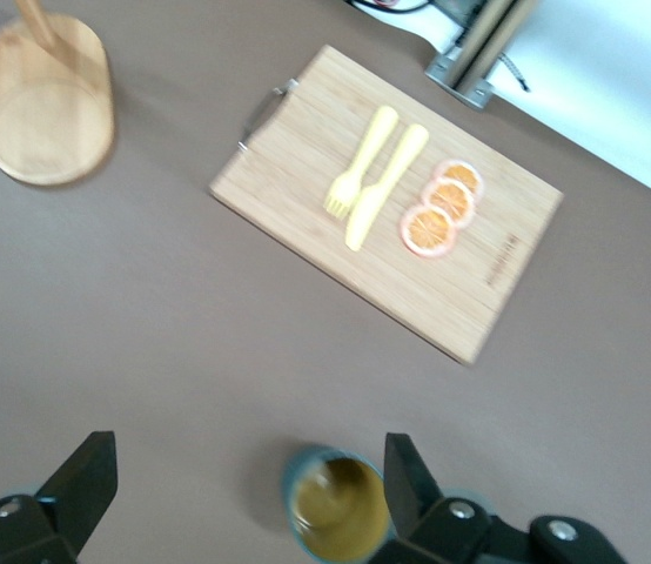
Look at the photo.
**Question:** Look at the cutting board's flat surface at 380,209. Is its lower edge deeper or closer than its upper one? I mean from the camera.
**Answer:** closer

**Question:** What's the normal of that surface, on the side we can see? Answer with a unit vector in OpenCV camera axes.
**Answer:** x=0.18, y=-0.26, z=-0.95

